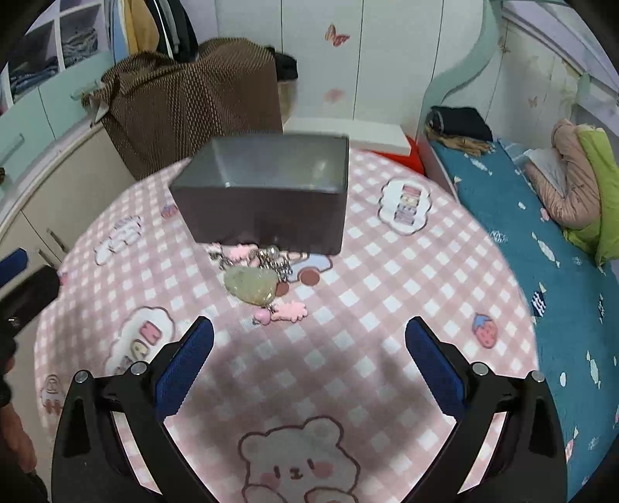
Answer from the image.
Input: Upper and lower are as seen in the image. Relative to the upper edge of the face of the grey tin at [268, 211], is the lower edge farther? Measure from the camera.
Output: yes
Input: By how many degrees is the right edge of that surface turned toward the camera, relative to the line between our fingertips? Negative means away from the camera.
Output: 8
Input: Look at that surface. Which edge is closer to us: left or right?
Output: the right edge
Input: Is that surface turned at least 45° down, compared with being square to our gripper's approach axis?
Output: no
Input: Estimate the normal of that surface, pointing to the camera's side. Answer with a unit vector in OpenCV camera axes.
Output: (-0.14, 0.77, -0.62)
